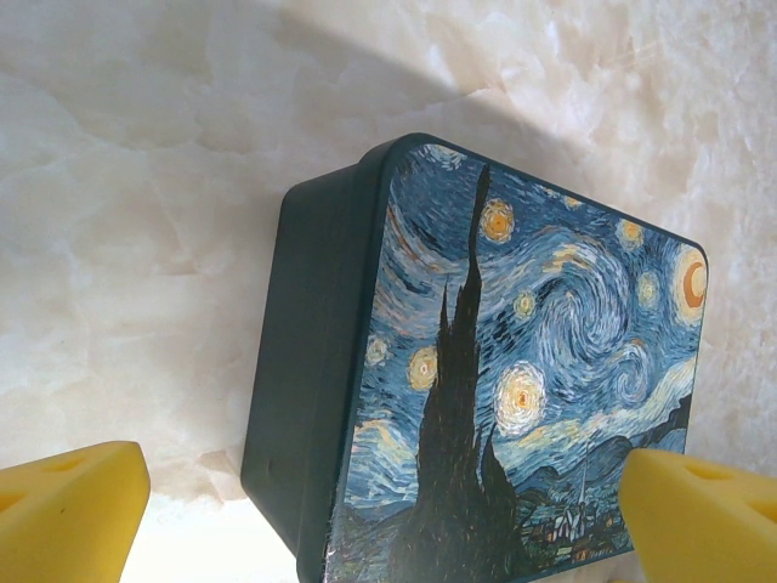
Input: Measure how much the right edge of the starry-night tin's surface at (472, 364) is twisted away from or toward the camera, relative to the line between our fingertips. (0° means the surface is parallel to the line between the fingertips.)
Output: 33° away.
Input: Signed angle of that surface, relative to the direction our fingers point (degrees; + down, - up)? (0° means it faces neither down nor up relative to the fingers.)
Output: -22
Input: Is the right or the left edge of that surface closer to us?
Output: Left.
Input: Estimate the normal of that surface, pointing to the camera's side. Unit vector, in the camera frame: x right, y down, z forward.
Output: x=0.55, y=0.06, z=-0.84
